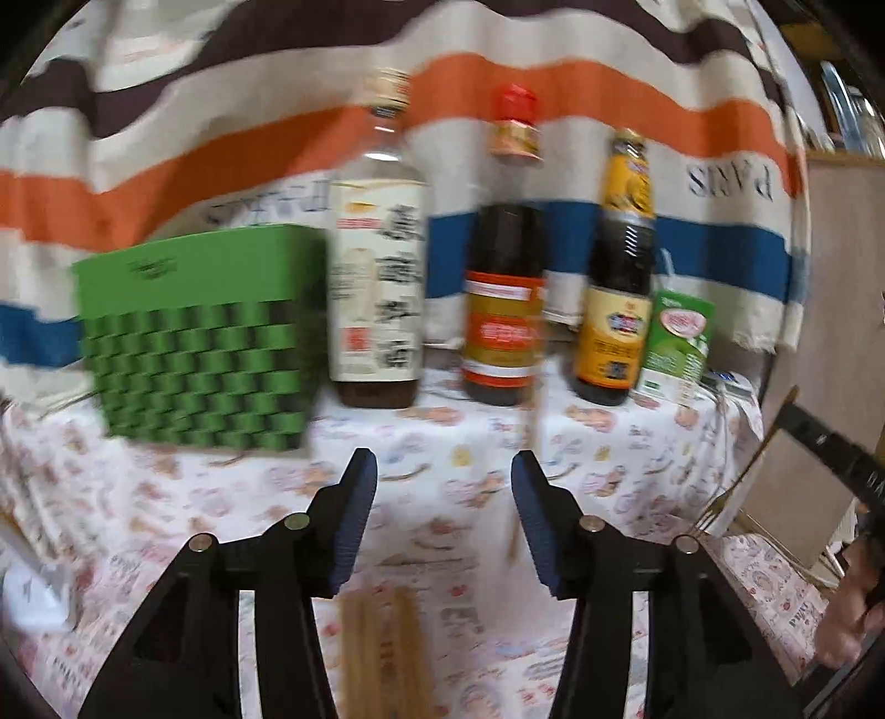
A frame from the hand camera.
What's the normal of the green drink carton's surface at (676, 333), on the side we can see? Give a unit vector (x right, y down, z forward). x=-0.59, y=0.21, z=-0.78
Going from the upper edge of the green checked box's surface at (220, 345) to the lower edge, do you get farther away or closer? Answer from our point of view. Farther away
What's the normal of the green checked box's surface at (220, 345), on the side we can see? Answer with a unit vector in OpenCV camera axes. x=0.20, y=0.35, z=-0.91
